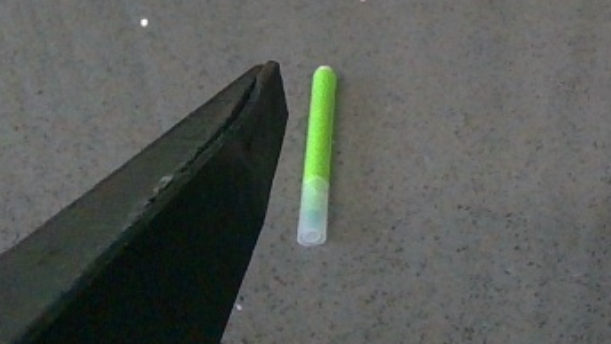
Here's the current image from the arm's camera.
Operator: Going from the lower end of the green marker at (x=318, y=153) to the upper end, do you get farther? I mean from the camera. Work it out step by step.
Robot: Ends: upper (x=324, y=66); lower (x=311, y=245)
Axis, lower to upper (right, down, forward): [0.04, -0.77, 0.63]
Result: Yes.
